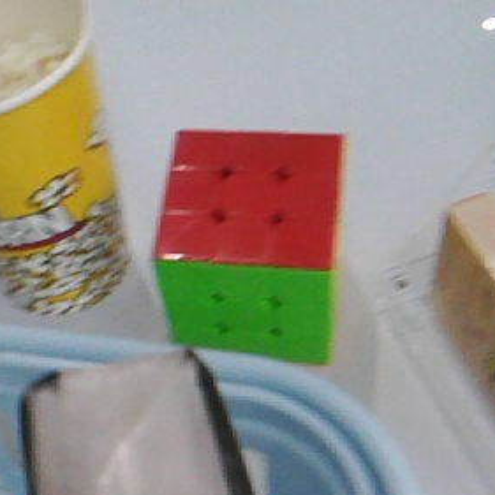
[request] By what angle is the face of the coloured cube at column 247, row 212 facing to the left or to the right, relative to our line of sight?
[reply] 2 degrees left
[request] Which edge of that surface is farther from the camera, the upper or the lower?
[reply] upper
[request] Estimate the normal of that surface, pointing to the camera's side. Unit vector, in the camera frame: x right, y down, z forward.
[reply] x=-0.03, y=-0.63, z=-0.78
